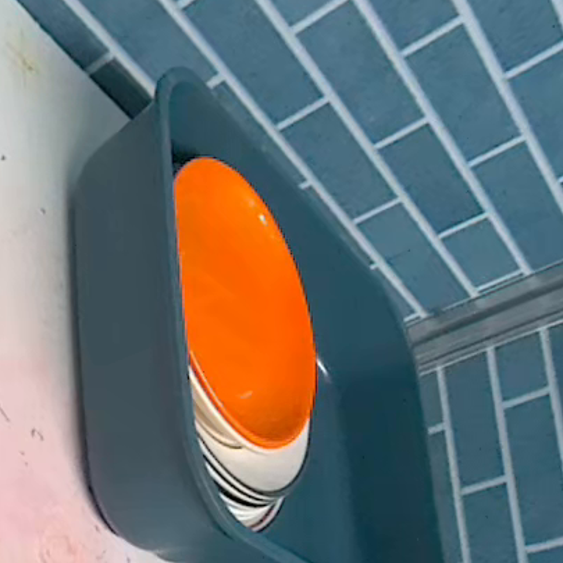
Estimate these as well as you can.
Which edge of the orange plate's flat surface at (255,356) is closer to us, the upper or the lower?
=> Lower.
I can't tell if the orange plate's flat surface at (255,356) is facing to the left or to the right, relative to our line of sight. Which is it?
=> Right.
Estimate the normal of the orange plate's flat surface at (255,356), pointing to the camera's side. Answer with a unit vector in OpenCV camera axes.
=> [0.82, -0.36, -0.44]
